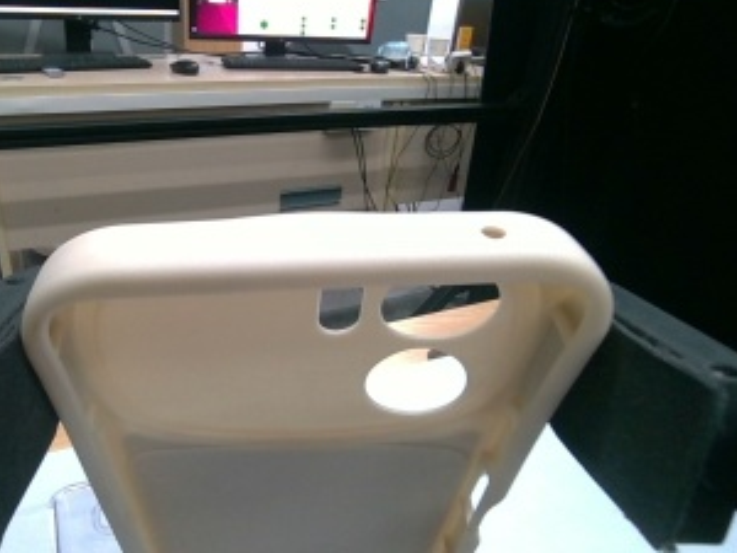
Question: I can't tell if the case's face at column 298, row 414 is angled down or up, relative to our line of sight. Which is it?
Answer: down

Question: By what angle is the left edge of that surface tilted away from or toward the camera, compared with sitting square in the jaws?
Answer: 2 degrees toward the camera

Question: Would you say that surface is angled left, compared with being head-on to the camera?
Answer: nope

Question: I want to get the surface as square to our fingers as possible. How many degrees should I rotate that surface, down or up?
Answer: turn it 12 degrees up

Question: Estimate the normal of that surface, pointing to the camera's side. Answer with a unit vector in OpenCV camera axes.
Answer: x=0.23, y=0.53, z=-0.82

